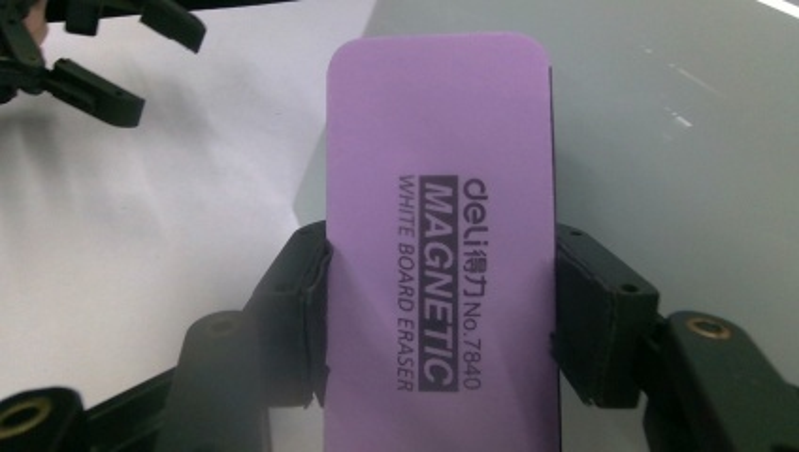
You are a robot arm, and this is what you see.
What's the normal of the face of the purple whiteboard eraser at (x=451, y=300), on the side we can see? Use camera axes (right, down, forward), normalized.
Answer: (-0.04, -0.08, -1.00)
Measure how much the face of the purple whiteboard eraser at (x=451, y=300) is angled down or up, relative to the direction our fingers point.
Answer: 23 degrees up
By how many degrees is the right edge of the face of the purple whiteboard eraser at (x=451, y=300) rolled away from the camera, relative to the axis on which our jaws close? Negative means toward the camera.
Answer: -3
